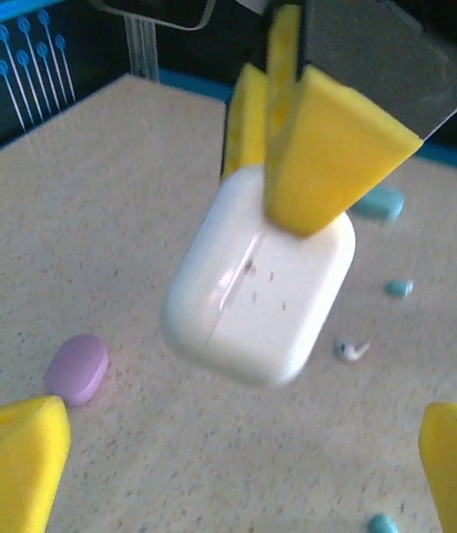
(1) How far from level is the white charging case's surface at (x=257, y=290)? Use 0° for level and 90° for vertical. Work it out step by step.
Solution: Normal (right, down, forward): (0.14, -0.02, -0.99)
Up: (0.02, -0.68, -0.73)
Result: 42 degrees
